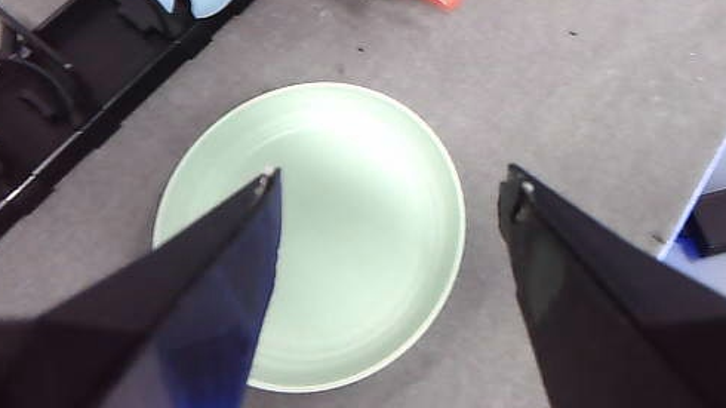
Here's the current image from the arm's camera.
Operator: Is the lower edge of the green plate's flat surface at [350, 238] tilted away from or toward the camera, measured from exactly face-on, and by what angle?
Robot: toward by 18 deg
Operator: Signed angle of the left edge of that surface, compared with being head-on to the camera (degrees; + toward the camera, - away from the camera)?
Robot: -10
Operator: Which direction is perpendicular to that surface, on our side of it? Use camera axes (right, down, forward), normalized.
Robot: x=-0.14, y=-0.35, z=-0.93
